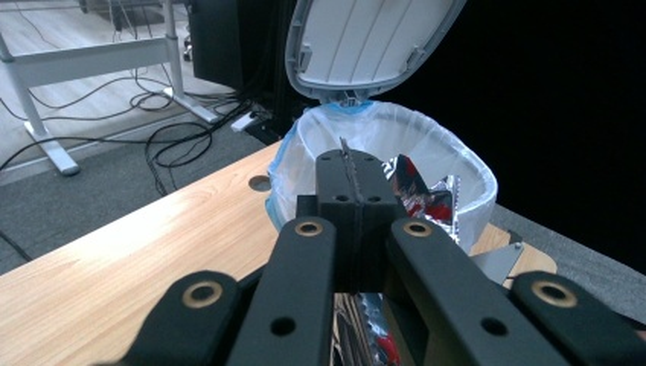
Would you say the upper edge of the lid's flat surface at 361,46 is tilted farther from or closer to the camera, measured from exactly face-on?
Closer to the camera
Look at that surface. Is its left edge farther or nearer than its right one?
Nearer
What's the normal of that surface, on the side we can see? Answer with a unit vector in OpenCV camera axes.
[0.35, 0.83, -0.43]
